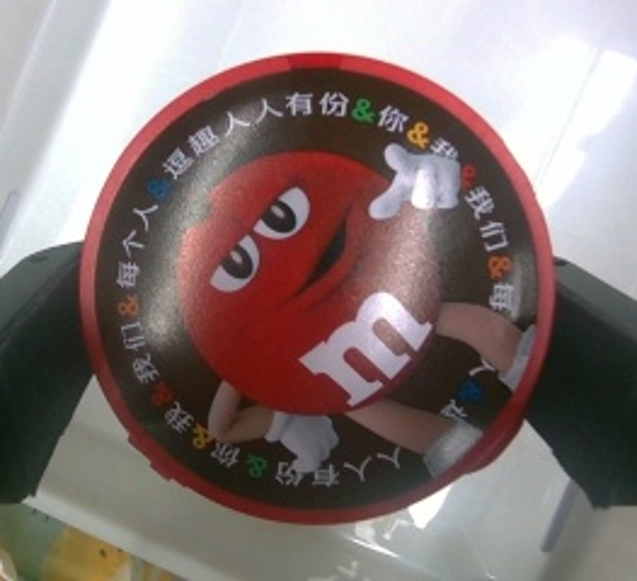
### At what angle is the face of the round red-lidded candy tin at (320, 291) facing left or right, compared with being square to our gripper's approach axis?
4° left.

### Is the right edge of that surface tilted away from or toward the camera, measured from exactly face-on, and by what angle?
3° away.

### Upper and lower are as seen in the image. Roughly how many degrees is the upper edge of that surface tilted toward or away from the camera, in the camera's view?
3° toward.

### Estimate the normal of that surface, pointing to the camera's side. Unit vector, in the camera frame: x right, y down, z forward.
(0.05, 0.04, -1.00)

